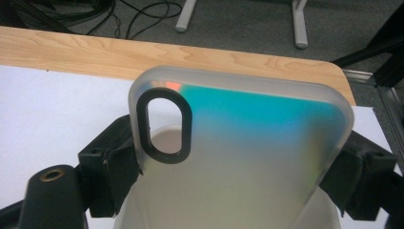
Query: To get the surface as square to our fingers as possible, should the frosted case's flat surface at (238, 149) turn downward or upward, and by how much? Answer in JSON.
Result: {"turn": "up", "degrees": 11}
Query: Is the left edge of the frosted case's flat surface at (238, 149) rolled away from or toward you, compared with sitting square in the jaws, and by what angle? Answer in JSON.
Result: {"direction": "away", "degrees": 6}
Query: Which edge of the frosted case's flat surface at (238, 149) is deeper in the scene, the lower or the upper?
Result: Lower.
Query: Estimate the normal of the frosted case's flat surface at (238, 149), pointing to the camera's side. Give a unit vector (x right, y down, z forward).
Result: x=-0.09, y=0.48, z=-0.87
